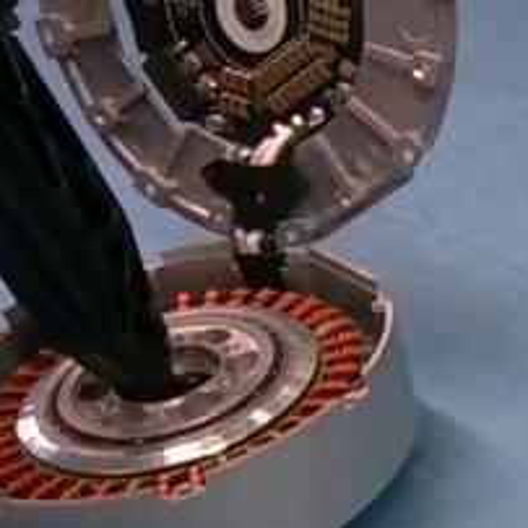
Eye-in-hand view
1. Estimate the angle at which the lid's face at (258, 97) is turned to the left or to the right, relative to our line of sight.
12° to the left
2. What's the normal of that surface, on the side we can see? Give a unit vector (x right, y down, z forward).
[-0.21, 0.23, -0.95]
